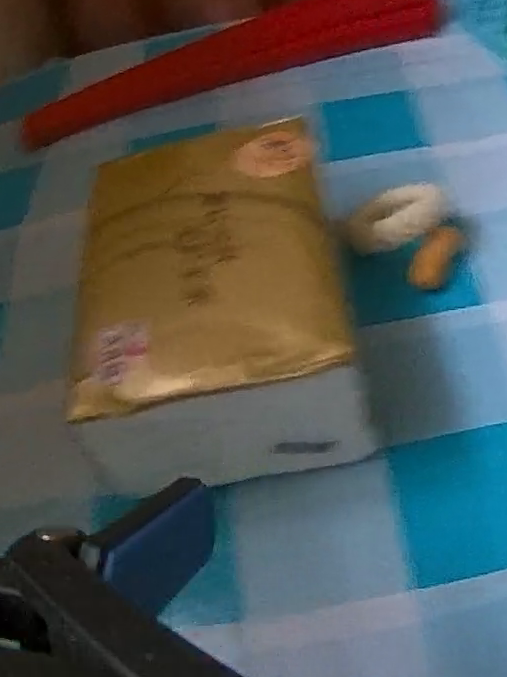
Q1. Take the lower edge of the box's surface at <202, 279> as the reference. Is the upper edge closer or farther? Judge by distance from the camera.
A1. Farther.

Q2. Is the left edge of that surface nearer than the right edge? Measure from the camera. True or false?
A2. False.

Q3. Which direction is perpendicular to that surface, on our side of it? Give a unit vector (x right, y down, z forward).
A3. [-0.22, -0.60, -0.77]

